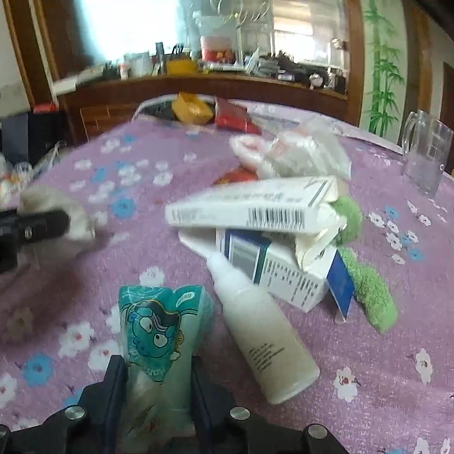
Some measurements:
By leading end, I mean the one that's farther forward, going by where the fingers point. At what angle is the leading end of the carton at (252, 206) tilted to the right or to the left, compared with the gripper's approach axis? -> 42 degrees left
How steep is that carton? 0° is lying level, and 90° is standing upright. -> 24 degrees
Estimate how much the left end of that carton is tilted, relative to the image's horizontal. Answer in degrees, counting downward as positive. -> 3
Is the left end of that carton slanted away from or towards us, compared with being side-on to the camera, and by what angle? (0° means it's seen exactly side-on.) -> 29 degrees away
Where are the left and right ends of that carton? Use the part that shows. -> (164, 214) and (340, 205)
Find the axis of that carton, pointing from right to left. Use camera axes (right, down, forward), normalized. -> x=-0.85, y=0.03, z=0.53
